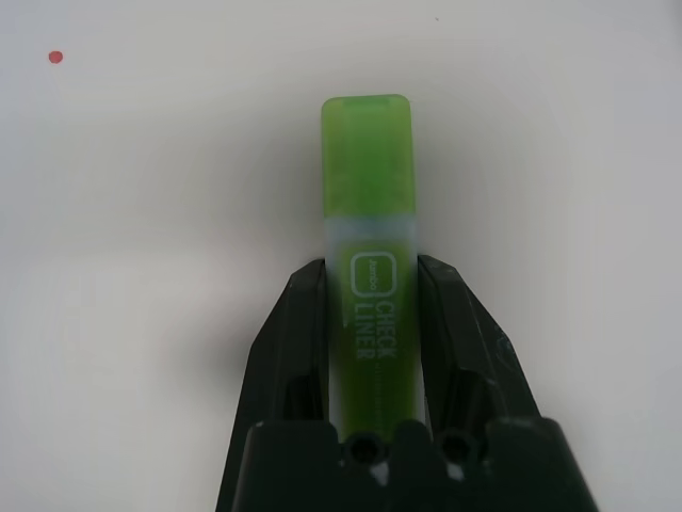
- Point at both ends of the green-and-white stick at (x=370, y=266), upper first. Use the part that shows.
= (x=361, y=96) and (x=378, y=439)
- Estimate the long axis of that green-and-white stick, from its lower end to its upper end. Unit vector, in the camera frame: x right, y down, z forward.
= [-0.04, -1.00, 0.06]
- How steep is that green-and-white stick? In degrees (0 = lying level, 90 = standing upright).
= 2 degrees
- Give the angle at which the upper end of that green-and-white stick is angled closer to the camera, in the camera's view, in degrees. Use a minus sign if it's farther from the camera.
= -2
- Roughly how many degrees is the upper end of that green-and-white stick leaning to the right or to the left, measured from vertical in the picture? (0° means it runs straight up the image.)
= 3 degrees left
